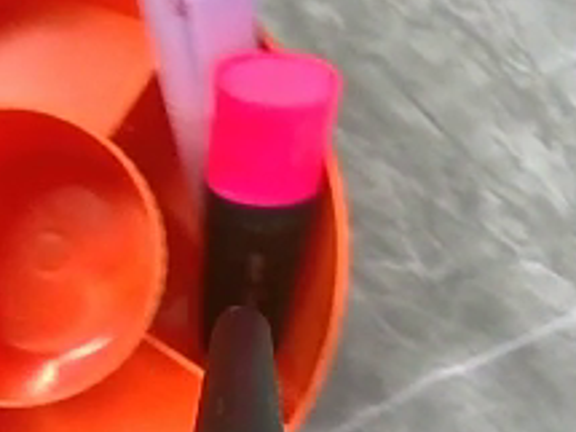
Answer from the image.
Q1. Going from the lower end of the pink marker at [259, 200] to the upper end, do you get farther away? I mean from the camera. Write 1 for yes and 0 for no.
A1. 0

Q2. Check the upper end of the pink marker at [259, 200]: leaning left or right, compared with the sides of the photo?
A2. Right.

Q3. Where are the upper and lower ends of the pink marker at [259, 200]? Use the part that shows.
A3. [283, 51] and [236, 344]

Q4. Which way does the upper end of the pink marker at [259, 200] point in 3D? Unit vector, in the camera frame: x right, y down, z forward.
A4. [0.15, -0.79, -0.60]

